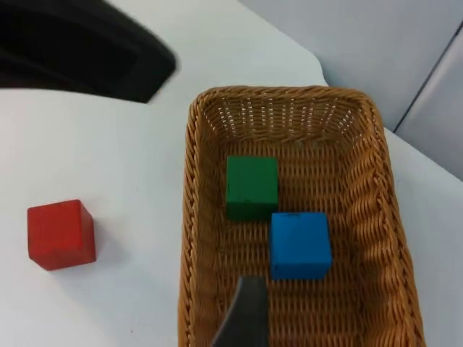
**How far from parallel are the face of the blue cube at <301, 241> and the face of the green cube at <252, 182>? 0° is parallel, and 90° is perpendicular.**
2 deg

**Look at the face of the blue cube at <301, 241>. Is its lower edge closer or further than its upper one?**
closer

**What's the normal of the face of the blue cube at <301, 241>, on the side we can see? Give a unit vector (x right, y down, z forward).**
x=0.02, y=-0.49, z=-0.87

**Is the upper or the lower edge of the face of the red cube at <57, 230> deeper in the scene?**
the upper edge

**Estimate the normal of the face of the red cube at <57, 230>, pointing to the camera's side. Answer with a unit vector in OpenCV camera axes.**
x=0.04, y=-0.48, z=-0.88

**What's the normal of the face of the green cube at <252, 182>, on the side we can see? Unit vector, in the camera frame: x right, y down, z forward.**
x=0.03, y=-0.46, z=-0.89

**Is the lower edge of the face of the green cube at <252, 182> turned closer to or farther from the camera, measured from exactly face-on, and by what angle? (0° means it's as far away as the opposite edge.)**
26 deg closer to the camera

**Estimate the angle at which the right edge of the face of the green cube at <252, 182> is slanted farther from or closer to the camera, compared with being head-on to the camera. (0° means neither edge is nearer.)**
4 deg farther from the camera

